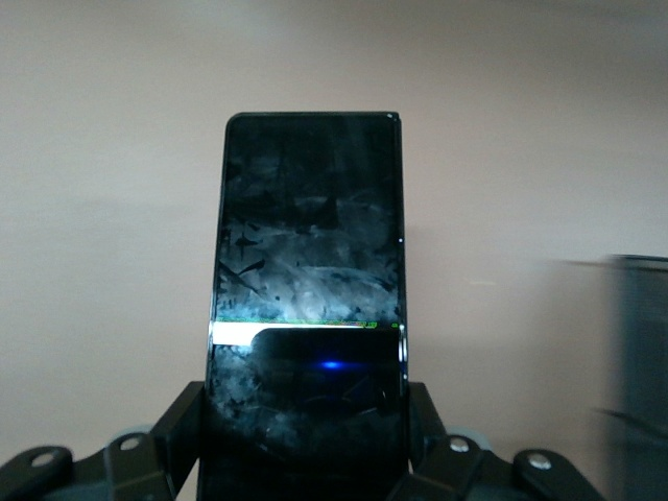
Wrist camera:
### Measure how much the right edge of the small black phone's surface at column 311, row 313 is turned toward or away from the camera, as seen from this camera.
toward the camera by 7°

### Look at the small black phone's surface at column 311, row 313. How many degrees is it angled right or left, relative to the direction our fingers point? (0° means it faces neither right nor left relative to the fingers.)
left by 4°

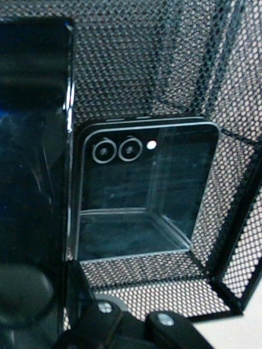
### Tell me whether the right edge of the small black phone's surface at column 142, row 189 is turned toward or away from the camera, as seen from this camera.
away from the camera

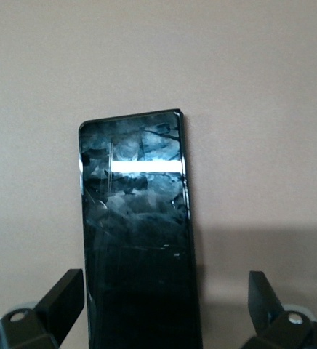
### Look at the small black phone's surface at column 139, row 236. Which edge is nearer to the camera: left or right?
the right edge

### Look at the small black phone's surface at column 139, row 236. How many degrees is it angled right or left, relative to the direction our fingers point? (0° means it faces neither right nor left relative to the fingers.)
left by 10°

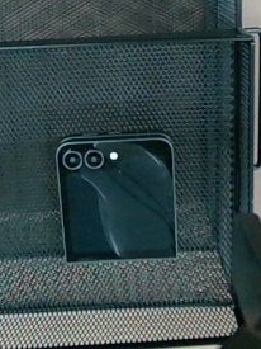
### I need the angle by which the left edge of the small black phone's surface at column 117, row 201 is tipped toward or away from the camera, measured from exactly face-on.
away from the camera by 2°

